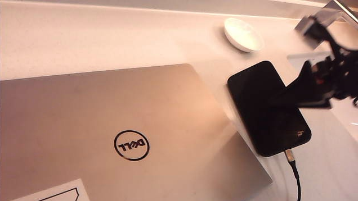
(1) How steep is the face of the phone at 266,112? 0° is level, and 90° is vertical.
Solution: 59°
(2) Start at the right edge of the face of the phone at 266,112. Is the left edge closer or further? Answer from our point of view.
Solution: further
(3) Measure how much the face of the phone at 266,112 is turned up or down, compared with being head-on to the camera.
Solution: 22° up
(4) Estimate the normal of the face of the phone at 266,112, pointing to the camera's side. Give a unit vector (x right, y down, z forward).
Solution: x=-0.56, y=-0.40, z=-0.73
